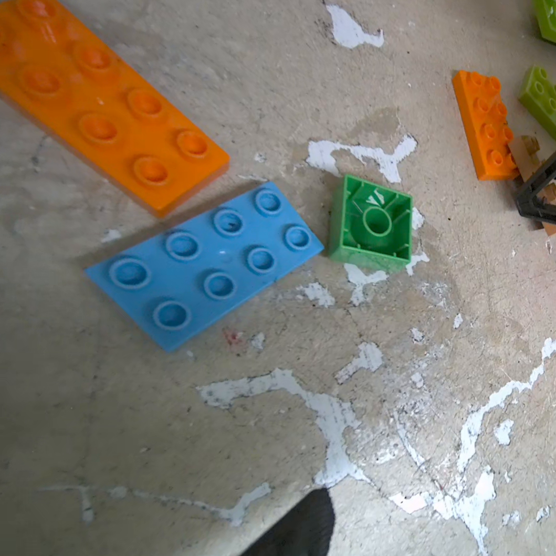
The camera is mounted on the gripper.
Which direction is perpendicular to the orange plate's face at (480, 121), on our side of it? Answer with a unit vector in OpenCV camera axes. [0.02, -0.15, -0.99]
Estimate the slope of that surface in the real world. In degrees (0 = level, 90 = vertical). 8 degrees
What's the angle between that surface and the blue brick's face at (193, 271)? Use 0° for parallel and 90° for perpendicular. 8 degrees
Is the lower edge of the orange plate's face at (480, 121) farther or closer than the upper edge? Closer
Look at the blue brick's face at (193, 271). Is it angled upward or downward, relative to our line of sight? Upward
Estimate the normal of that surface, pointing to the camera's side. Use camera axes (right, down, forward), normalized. [0.12, -0.25, -0.96]
